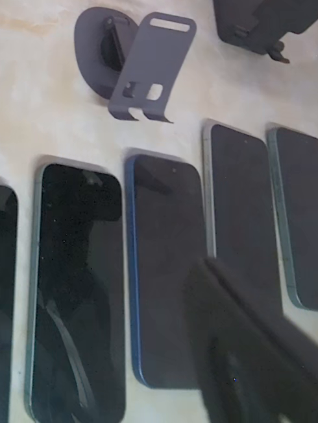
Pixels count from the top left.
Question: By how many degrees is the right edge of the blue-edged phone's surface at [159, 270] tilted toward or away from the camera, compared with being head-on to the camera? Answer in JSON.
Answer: {"direction": "away", "degrees": 42}

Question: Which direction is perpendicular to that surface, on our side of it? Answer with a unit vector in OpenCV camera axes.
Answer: (0.67, -0.05, -0.74)

